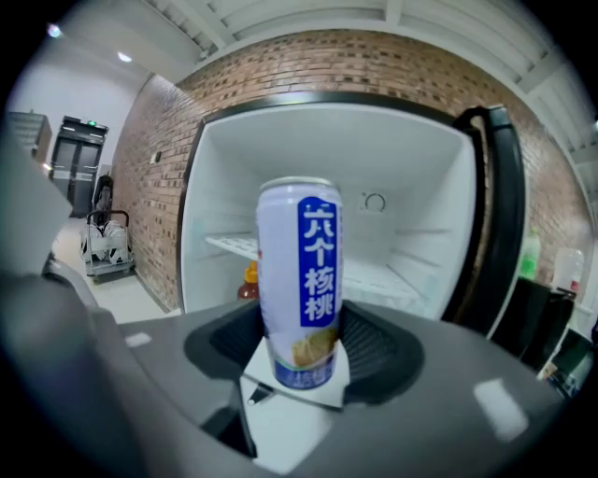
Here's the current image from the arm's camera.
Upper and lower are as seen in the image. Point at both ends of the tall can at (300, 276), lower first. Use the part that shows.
(298, 388) and (302, 176)
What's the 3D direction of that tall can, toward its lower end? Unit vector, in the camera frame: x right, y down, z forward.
(-0.02, 1.00, 0.08)
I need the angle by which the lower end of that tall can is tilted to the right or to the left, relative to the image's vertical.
To the left by 1 deg
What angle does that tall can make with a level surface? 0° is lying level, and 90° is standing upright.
79 deg
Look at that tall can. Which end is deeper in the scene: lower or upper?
The lower end
